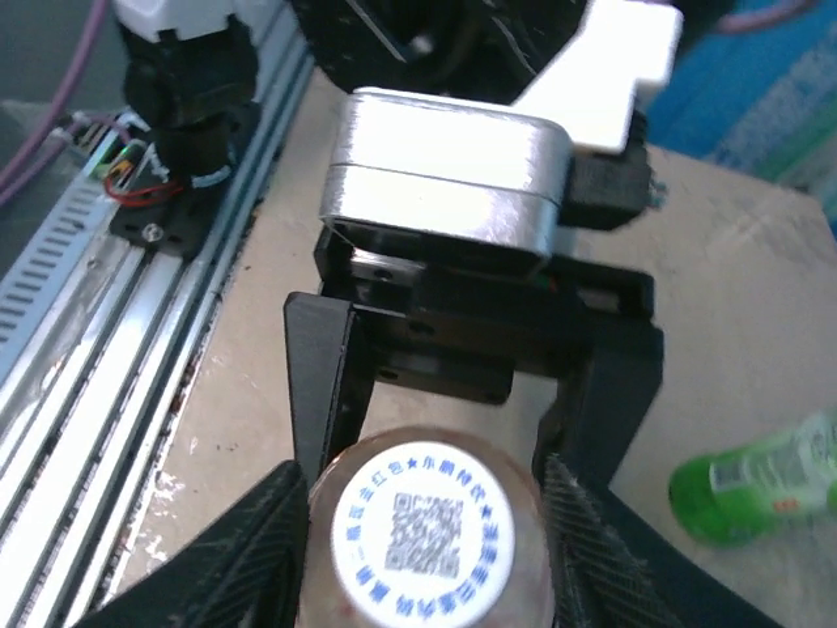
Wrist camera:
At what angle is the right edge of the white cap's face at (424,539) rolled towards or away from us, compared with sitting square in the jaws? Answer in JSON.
{"direction": "none", "degrees": 0}
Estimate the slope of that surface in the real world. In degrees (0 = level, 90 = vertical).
17°
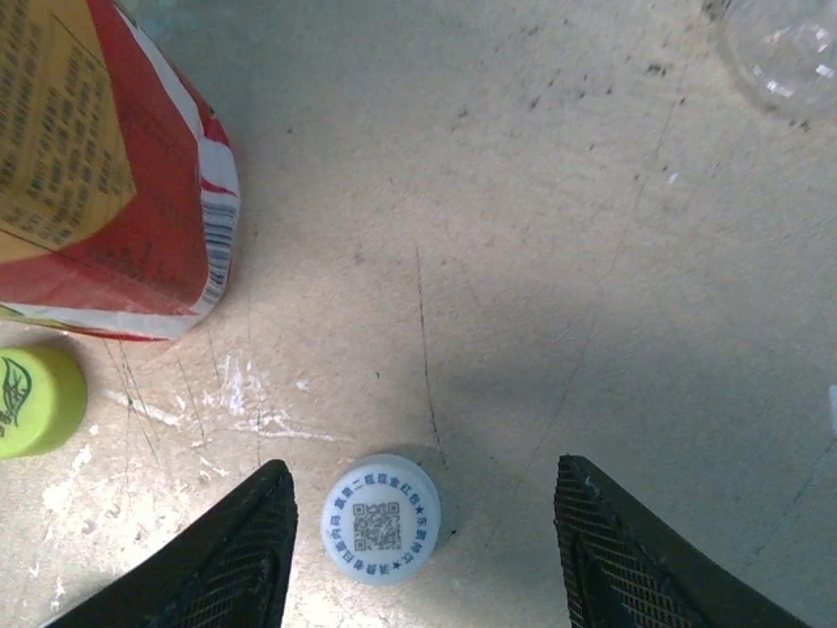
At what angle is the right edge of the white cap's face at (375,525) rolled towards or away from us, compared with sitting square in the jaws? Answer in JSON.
{"direction": "none", "degrees": 0}
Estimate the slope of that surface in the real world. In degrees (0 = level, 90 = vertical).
8°
